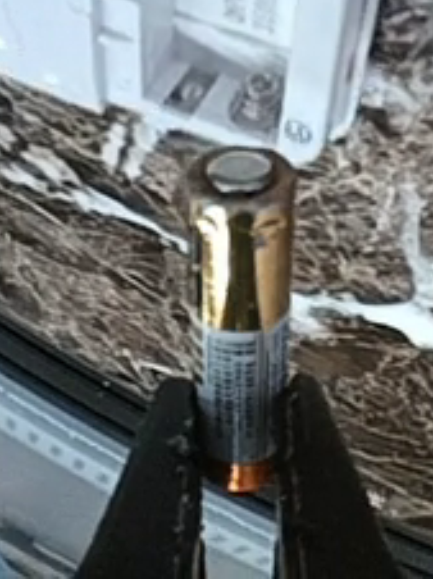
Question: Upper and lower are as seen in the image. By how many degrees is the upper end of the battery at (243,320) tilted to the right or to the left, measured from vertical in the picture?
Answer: right by 2°

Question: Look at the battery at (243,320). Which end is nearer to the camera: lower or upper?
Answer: upper

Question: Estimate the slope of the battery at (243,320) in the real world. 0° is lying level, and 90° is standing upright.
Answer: 19°

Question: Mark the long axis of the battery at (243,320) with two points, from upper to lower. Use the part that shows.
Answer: (249,150) and (236,490)

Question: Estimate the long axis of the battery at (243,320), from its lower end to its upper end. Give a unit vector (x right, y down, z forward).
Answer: [0.01, -0.78, -0.62]

